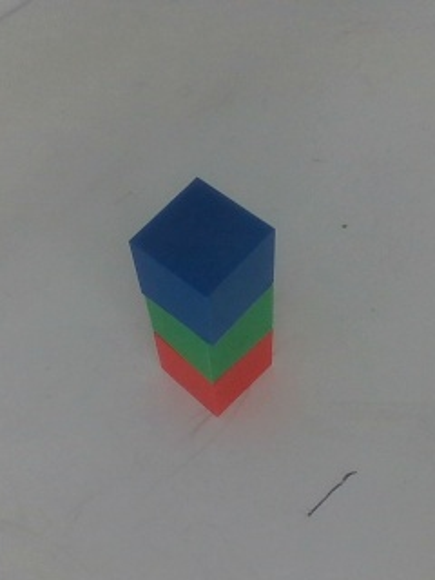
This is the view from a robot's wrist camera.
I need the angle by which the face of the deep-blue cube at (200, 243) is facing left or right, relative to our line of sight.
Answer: 5 degrees left
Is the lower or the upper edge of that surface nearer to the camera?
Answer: the lower edge
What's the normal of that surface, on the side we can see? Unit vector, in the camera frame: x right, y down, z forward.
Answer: x=-0.05, y=-0.48, z=-0.88
